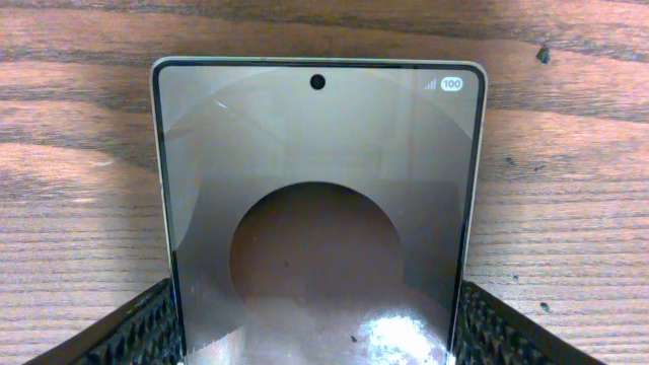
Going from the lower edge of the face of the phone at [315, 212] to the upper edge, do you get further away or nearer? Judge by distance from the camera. Nearer.
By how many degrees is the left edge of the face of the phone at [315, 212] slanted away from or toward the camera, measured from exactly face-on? 0 degrees.
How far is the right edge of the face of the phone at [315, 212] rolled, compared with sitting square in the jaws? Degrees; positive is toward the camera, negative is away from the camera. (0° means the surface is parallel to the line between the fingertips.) -2
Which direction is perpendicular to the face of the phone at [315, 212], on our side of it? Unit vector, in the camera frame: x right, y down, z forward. (0.03, 0.24, -0.97)
